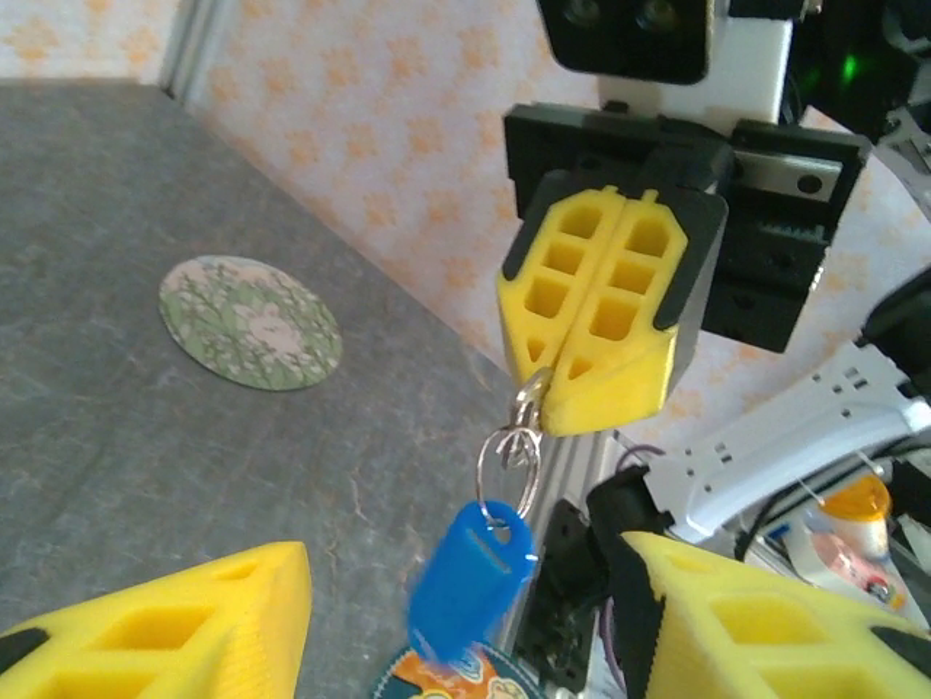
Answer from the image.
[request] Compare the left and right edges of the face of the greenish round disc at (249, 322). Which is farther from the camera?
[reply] right
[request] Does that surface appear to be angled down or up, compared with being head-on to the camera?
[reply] up
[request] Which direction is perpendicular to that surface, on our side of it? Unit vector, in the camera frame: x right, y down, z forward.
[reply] [0.55, -0.66, -0.51]
